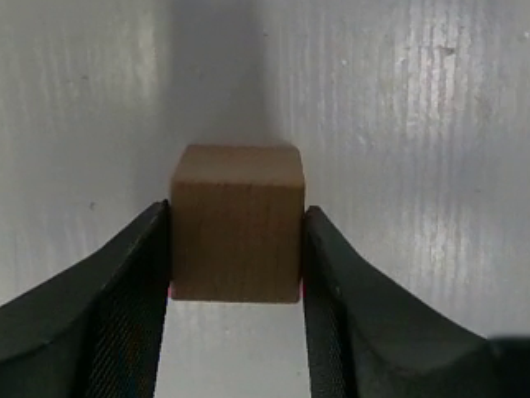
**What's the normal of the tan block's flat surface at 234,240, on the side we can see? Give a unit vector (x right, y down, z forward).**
[0.00, 0.29, -0.96]

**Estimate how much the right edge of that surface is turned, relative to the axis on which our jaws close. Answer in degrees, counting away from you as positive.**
0

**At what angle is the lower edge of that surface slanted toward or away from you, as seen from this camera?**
21° away from me.

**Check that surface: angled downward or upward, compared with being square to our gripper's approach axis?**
Upward.

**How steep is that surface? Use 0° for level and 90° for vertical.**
3°.

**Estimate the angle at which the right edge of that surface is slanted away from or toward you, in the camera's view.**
3° toward me.

